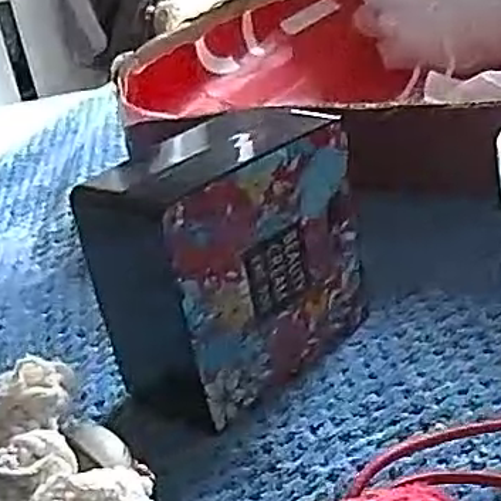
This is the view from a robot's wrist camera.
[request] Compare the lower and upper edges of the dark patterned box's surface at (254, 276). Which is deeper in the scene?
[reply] the lower edge
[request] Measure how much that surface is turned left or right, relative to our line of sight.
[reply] 44 degrees right
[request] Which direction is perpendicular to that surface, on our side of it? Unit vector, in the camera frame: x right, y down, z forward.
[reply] (0.68, 0.17, -0.71)
